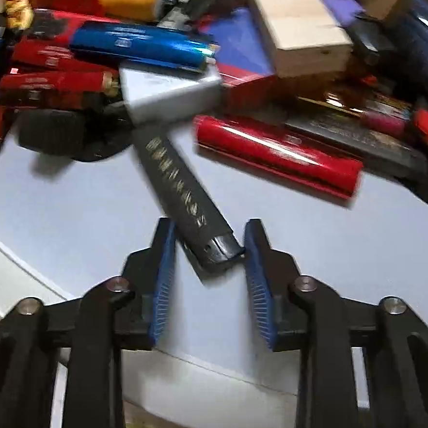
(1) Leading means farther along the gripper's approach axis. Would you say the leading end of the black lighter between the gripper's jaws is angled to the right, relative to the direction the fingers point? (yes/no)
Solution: no
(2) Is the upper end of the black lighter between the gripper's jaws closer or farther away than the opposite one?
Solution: farther away
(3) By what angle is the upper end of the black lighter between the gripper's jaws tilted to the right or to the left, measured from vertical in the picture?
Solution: left by 31 degrees
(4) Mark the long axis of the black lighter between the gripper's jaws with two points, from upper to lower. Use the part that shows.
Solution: column 140, row 125 and column 227, row 269
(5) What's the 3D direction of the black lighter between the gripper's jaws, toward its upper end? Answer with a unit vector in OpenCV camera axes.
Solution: [-0.52, -0.80, 0.32]
